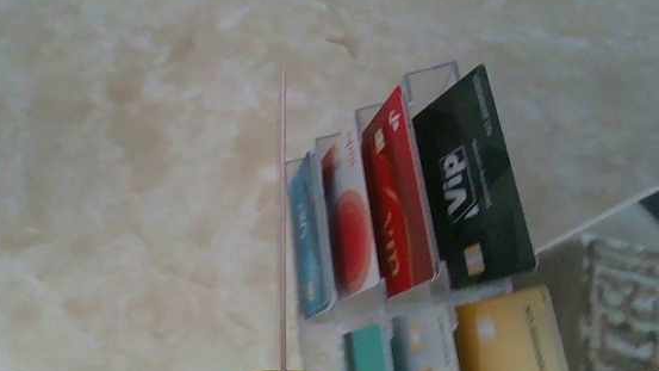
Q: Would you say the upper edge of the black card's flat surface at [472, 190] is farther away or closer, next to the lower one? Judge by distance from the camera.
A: farther away
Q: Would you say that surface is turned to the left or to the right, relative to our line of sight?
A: to the left
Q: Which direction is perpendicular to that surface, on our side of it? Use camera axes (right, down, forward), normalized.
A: x=-0.85, y=-0.11, z=-0.52
